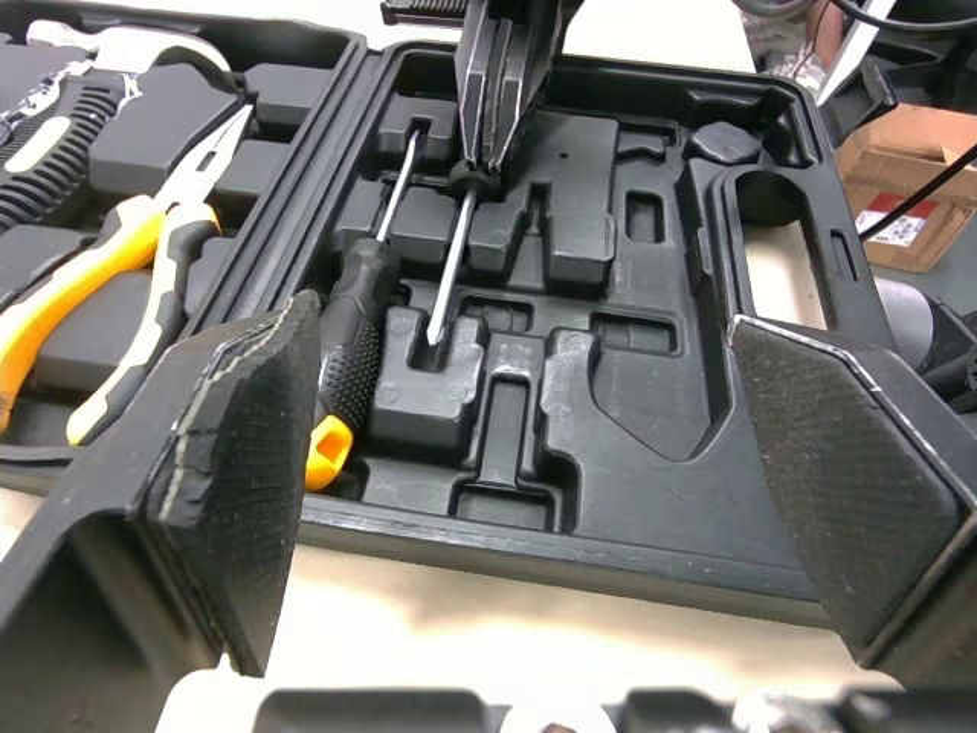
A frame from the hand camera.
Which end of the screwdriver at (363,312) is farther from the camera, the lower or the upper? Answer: the upper end
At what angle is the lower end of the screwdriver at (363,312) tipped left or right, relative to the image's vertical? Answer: 14° left
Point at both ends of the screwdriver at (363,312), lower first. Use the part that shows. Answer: (318,492) and (410,129)
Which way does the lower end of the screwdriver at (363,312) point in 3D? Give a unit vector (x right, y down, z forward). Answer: [-0.06, 0.80, -0.60]
